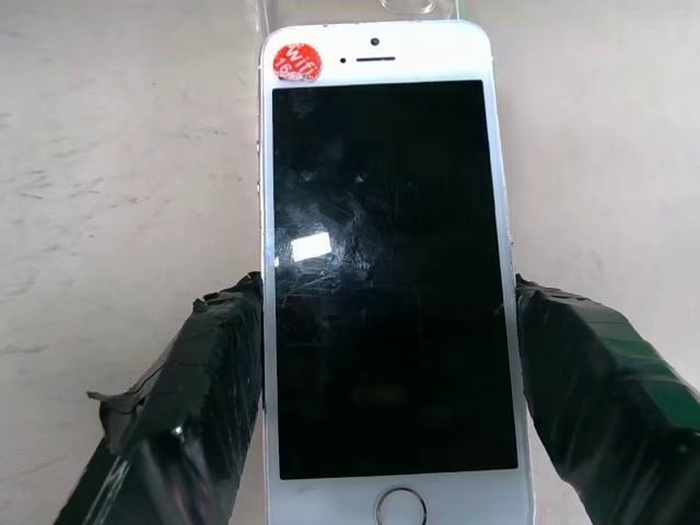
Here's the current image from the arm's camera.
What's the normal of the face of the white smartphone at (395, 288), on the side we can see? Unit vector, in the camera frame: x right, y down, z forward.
(0.02, -0.15, -0.99)

